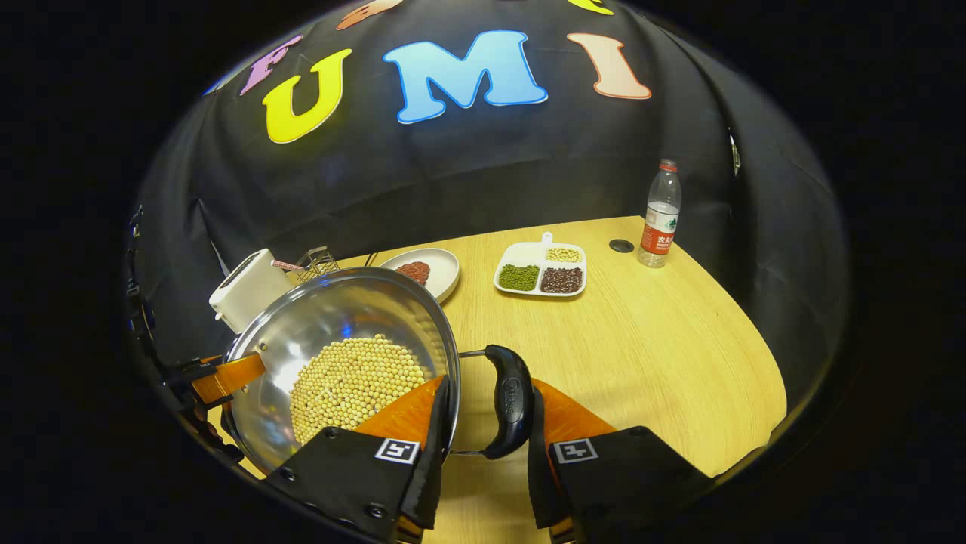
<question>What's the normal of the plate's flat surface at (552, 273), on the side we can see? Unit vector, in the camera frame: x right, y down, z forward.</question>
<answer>[-0.21, -0.76, -0.61]</answer>
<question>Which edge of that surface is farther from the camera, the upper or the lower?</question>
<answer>the upper edge</answer>
